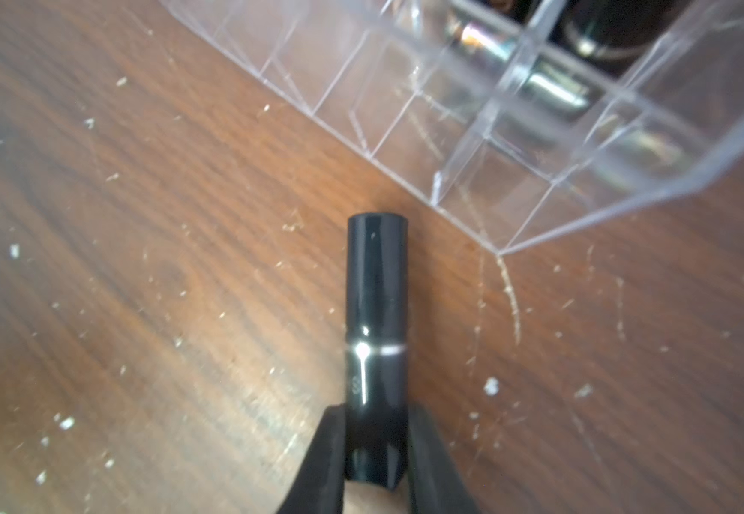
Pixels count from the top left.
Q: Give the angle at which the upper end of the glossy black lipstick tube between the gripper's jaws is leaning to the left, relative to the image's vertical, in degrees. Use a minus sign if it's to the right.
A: 0
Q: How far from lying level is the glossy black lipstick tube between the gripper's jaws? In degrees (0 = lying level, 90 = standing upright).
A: 3°
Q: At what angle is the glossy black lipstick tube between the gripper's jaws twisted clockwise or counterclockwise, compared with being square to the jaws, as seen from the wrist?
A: 1° clockwise
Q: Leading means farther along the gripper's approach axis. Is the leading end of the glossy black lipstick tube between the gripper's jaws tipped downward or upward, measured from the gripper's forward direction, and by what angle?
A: 54° upward
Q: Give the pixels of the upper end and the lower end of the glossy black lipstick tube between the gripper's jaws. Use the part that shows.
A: 378,213 and 376,488
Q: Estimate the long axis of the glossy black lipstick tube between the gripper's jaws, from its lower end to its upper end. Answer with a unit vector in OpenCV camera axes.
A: x=0.01, y=-0.99, z=0.17
